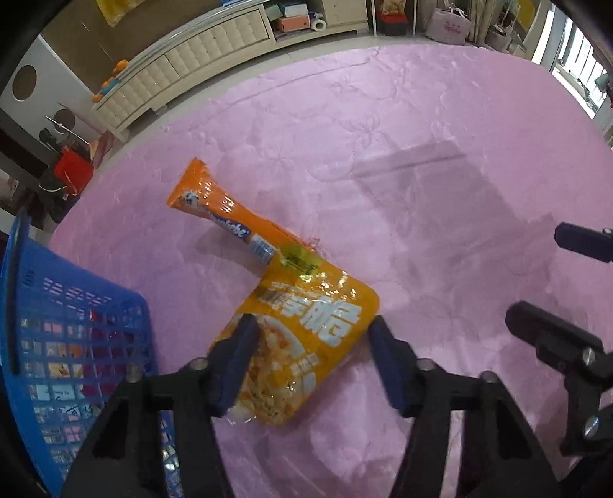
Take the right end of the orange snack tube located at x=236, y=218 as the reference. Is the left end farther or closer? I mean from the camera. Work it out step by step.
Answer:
Ends: left x=178, y=179; right x=296, y=258
Axis, right to left (right, down, forward): (-0.83, -0.55, 0.07)
Result: Farther.
